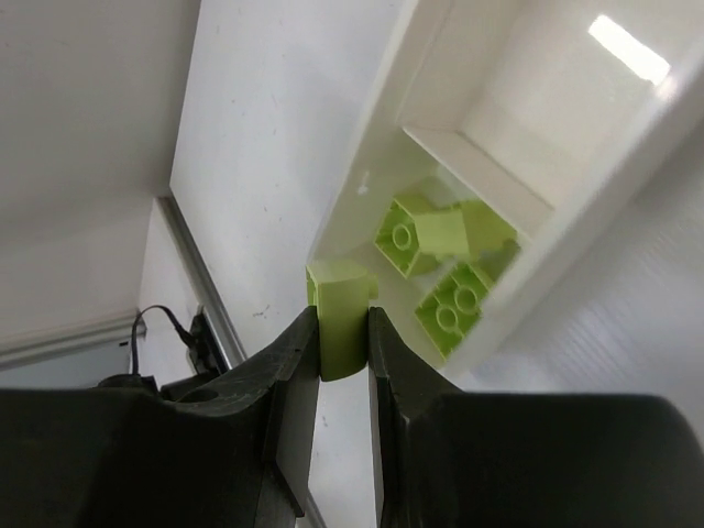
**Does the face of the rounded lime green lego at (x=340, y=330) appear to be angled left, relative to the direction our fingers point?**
Nope.

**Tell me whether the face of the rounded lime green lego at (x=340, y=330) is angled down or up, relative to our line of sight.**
Down.

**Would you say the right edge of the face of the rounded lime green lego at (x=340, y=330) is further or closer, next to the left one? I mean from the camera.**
Further.

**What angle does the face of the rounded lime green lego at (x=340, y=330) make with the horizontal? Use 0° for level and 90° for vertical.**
69°.

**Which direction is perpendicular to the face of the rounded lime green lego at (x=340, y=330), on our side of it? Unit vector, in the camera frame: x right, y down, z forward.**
(0.30, 0.19, -0.93)

